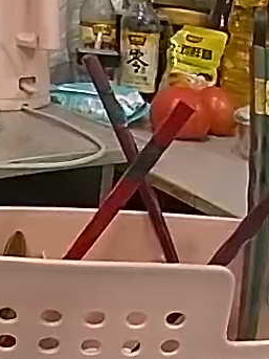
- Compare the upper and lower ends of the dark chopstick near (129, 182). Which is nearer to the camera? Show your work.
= Ends: upper (188, 104); lower (69, 261)
Axis, lower to upper (right, down, forward): [0.57, -0.75, -0.34]
Result: upper
